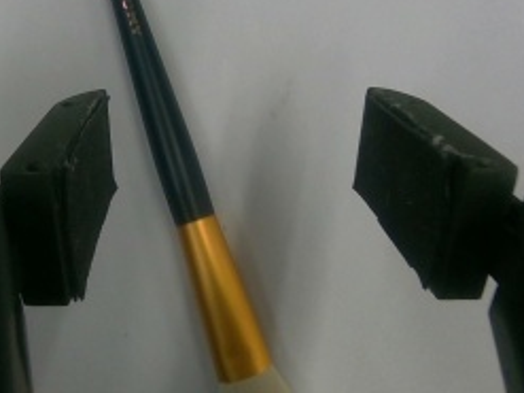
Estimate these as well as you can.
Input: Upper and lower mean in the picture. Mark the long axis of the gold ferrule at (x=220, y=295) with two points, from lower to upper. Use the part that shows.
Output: (x=248, y=376) and (x=194, y=221)
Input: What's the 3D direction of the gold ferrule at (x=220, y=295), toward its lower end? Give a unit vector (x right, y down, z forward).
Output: [0.34, 0.94, 0.02]
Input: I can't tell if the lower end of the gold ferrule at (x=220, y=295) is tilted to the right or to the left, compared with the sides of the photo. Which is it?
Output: right
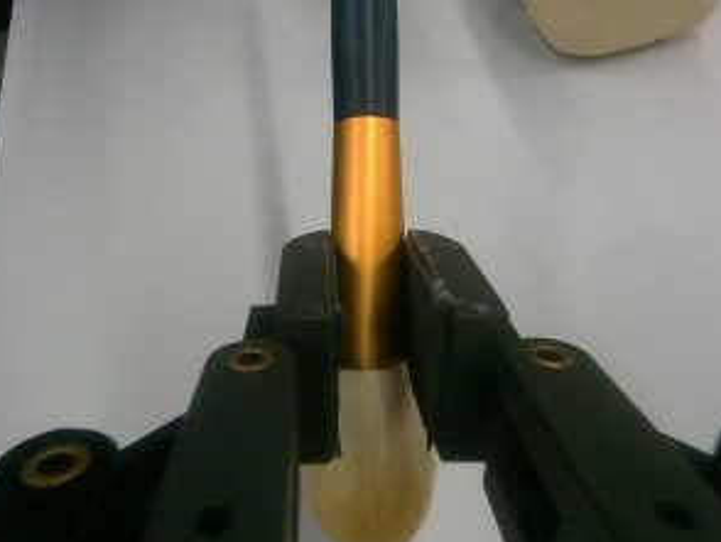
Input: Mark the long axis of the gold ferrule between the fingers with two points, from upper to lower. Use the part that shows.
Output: (x=366, y=116) and (x=372, y=366)
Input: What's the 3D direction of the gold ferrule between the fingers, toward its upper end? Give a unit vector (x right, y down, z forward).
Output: [-0.02, -1.00, 0.09]
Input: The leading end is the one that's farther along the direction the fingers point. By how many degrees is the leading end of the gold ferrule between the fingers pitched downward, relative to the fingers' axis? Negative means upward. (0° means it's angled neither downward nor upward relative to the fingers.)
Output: -69
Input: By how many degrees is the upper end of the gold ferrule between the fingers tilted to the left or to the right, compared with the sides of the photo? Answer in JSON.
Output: {"direction": "left", "degrees": 1}
